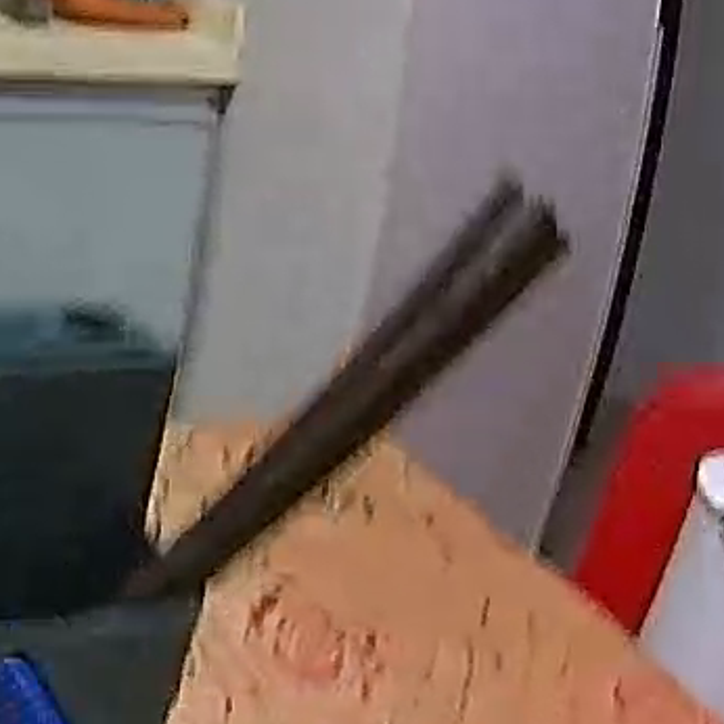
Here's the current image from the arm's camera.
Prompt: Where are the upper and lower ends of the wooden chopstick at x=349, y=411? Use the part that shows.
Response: x=543, y=201 and x=139, y=608

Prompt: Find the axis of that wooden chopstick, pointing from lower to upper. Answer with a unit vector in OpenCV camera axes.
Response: [0.72, -0.69, -0.09]

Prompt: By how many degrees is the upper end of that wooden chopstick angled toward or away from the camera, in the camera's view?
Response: 7 degrees toward

